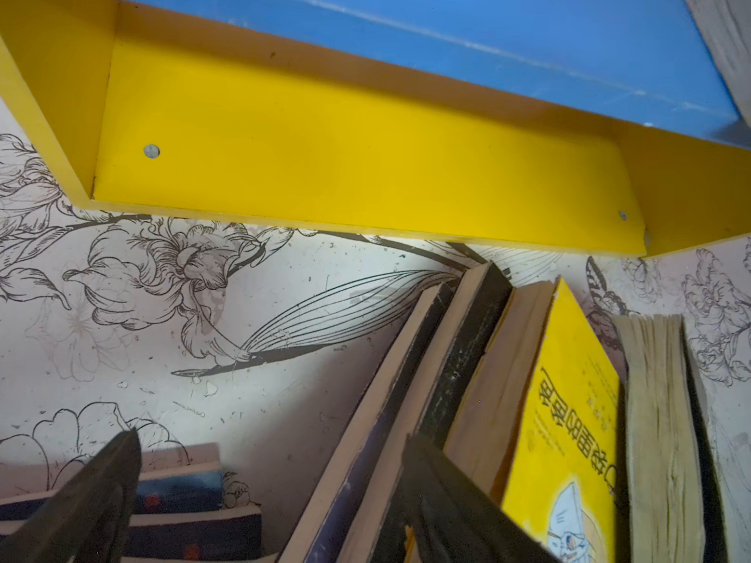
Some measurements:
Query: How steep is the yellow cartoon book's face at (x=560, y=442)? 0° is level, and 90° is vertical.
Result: 18 degrees
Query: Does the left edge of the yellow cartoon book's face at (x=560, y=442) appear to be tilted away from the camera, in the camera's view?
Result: no
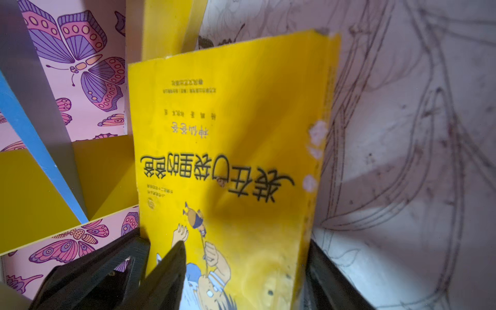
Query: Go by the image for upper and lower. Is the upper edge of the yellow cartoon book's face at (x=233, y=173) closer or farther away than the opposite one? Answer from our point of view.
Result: closer
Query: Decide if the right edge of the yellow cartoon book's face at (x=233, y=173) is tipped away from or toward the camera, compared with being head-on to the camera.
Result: toward
